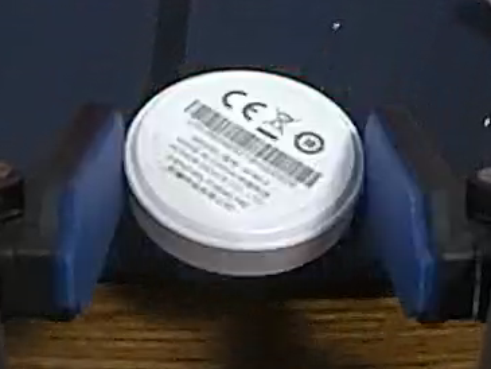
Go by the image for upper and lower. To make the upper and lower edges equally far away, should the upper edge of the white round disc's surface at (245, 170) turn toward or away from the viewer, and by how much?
turn it toward the viewer by 38°
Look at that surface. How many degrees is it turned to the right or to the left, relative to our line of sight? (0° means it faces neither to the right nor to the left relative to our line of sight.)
right by 3°
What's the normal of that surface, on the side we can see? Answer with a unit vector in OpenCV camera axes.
(0.04, -0.60, -0.80)
